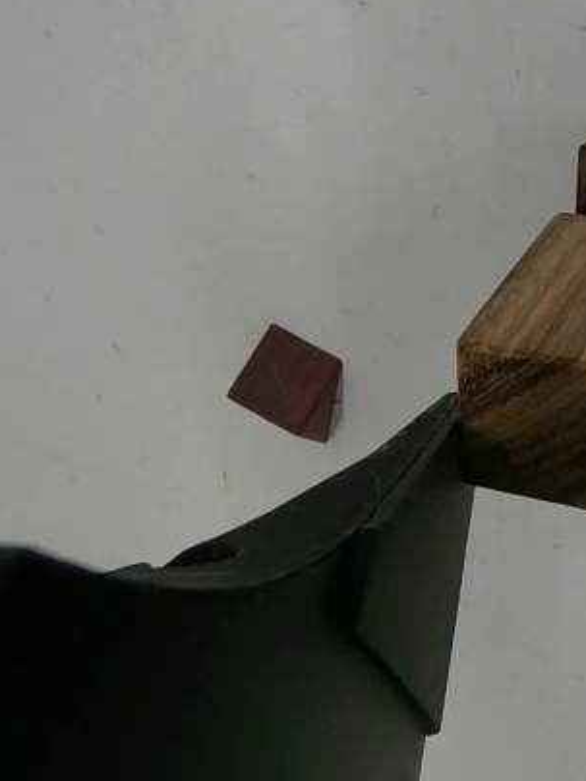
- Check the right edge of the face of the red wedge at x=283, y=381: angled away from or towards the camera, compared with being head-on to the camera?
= Towards
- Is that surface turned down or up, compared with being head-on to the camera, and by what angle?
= 7 deg up
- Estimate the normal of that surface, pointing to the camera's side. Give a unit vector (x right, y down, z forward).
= x=-0.41, y=-0.11, z=-0.91
